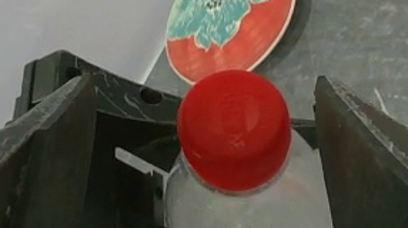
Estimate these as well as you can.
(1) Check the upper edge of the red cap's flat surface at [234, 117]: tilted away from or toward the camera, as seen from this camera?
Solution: Away.
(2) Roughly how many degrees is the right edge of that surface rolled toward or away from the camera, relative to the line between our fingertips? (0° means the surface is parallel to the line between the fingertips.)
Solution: 1 degree toward.
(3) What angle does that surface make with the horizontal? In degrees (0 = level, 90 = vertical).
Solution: 37 degrees.
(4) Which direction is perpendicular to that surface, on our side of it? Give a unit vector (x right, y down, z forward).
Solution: [-0.03, -0.42, -0.91]
